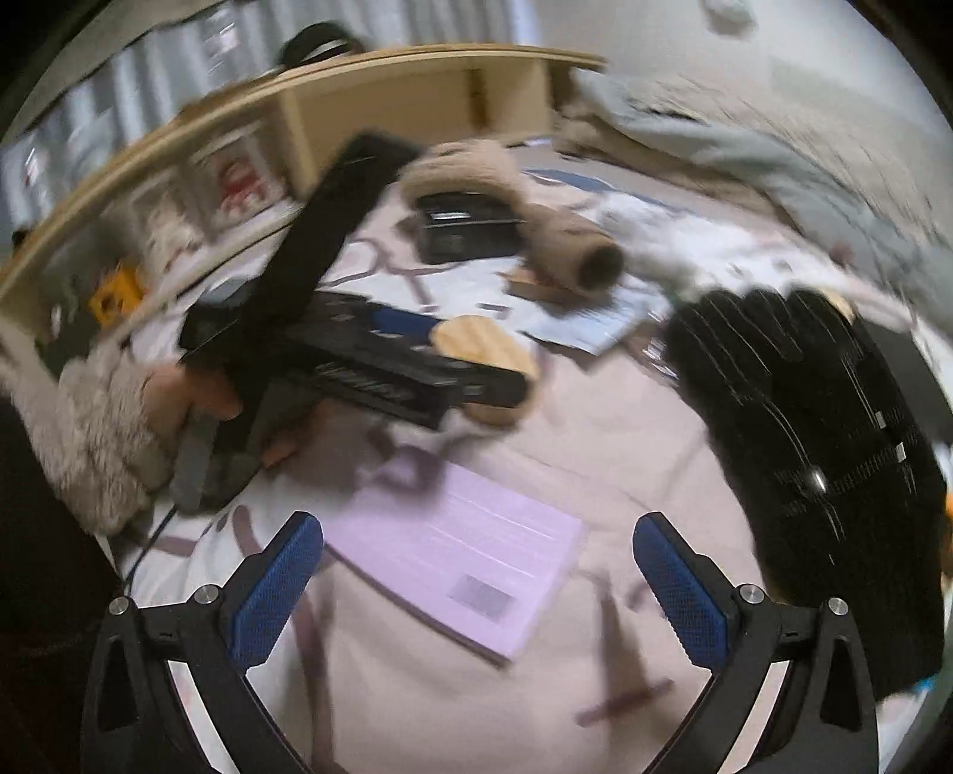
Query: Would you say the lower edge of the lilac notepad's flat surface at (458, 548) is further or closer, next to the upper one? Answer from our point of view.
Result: closer
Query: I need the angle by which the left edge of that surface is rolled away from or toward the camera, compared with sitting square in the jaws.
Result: 3° away
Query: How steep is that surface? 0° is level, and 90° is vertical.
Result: 2°
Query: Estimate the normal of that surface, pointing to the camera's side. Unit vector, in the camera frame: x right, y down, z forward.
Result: x=-0.06, y=-0.74, z=-0.67
